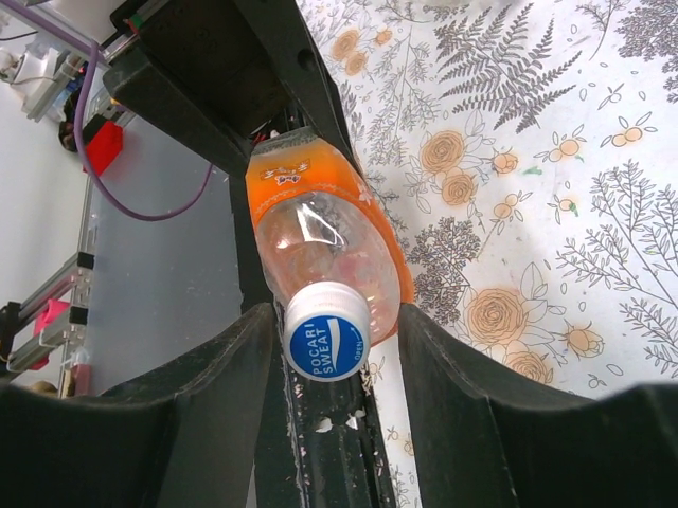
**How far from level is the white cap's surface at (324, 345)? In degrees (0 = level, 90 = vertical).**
54°.

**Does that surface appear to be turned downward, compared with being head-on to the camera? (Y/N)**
Y

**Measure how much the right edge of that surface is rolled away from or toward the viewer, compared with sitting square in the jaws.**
Away by 1°.

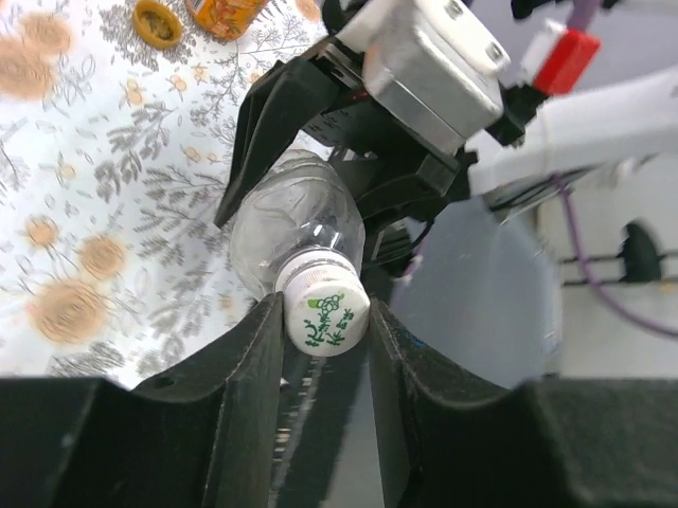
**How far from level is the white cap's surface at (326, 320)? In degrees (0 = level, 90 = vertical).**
48°.

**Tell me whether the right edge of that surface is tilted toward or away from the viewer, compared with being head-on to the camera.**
Away.

